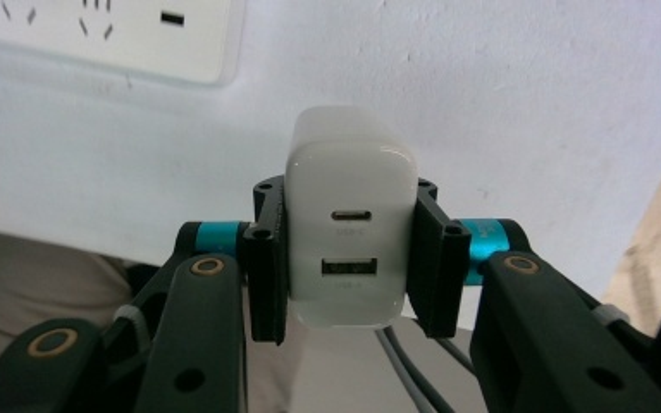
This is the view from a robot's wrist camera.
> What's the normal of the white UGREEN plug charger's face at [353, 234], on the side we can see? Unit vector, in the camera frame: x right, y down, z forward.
(0.06, 0.35, -0.93)
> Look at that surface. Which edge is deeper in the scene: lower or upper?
lower
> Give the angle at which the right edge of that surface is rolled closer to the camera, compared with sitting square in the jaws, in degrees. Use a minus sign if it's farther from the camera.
0
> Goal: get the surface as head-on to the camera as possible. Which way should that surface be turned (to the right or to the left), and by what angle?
turn it left by 7 deg
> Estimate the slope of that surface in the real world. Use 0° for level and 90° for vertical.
6 deg
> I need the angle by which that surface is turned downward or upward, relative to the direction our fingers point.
down by 3 deg
